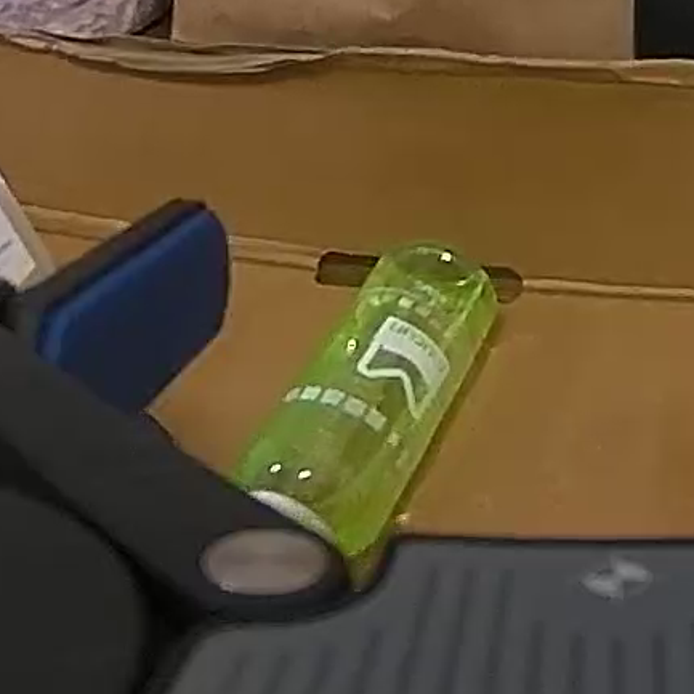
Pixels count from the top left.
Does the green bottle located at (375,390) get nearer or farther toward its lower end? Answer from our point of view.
Nearer.
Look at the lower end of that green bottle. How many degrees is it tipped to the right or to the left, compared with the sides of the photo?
29 degrees to the left.
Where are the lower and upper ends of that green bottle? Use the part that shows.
(298,528) and (454,250)
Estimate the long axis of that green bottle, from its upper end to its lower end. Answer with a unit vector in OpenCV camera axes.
[-0.40, 0.65, -0.65]
